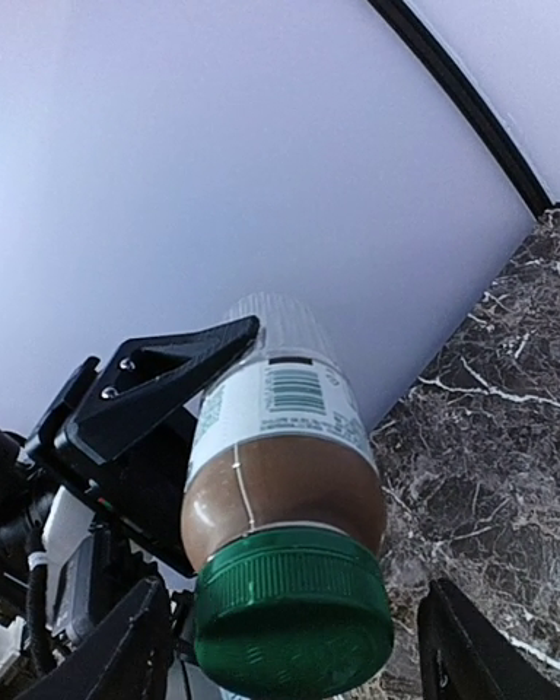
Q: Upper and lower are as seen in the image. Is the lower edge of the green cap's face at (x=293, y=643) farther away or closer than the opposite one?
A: Farther away
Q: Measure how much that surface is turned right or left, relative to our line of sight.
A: Left by 1 degree
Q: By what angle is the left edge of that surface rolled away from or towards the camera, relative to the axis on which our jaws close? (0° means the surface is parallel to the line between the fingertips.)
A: 0 degrees
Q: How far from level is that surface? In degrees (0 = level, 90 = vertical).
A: 75 degrees
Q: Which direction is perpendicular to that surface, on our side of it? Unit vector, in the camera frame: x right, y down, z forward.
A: (-0.04, 0.24, -0.97)
